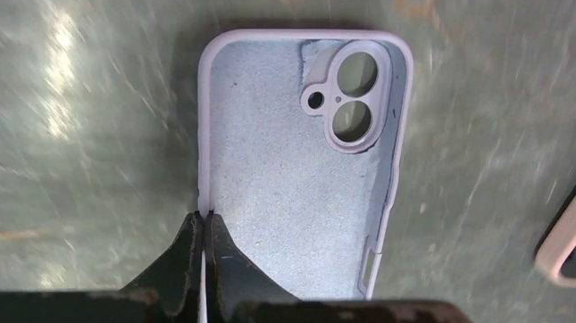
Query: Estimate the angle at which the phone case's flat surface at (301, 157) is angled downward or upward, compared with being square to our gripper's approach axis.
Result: 28 deg up
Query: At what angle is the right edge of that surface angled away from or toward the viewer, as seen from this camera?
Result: 21 deg away
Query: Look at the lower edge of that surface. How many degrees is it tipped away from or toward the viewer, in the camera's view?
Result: 21 deg away
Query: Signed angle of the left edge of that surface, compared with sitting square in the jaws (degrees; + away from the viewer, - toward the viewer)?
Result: -7
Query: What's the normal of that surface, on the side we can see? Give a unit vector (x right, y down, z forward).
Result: [0.31, 0.34, -0.89]
